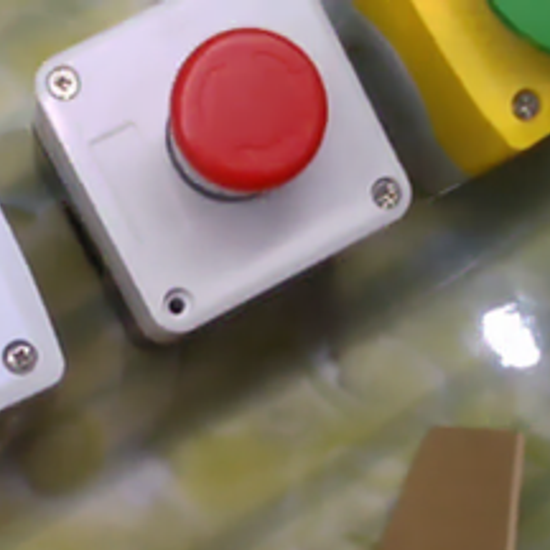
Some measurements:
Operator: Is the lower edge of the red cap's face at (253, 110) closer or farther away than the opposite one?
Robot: Closer.
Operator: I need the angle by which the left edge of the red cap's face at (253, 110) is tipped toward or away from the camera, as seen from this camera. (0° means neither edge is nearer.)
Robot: Toward by 9°.
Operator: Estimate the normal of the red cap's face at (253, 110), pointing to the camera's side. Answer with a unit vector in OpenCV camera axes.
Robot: [0.18, -0.12, -0.98]
